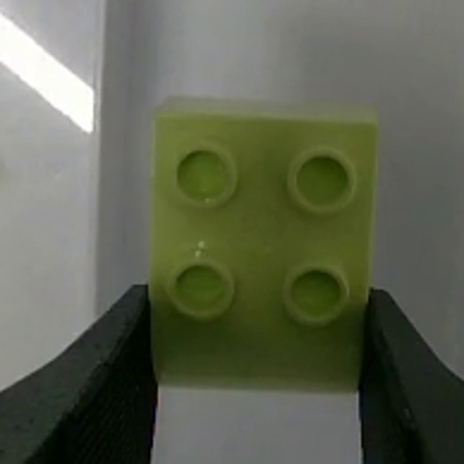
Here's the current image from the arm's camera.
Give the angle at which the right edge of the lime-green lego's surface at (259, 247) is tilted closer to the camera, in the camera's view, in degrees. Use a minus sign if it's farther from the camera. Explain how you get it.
Normal (right, down, forward): x=-0.08, y=0.25, z=-0.96
Result: 3
